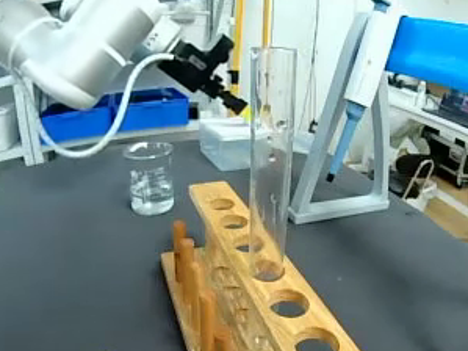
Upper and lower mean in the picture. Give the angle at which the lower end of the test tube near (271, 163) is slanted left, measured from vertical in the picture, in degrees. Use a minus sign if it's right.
2
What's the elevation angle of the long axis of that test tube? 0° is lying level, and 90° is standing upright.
88°
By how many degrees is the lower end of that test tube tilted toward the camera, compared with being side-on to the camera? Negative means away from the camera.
-22
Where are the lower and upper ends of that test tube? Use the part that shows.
(264, 279) and (274, 47)
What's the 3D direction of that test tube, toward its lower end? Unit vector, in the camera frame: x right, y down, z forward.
(0.01, 0.93, 0.37)
